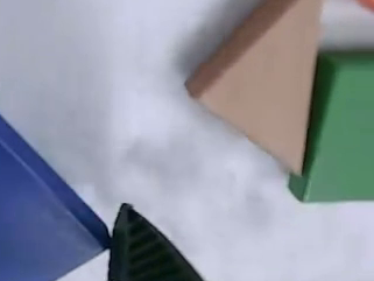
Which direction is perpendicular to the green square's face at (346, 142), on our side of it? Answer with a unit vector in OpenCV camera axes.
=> (0.26, 0.52, -0.81)
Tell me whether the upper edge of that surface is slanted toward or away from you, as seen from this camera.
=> Toward.
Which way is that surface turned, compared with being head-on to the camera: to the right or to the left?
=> Right.
